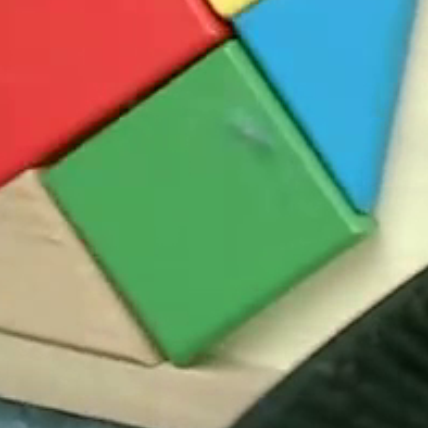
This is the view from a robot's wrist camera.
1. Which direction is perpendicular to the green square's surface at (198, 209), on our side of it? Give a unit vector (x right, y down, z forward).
x=-0.44, y=0.15, z=-0.88
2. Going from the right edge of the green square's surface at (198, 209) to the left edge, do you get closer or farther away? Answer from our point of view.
farther away
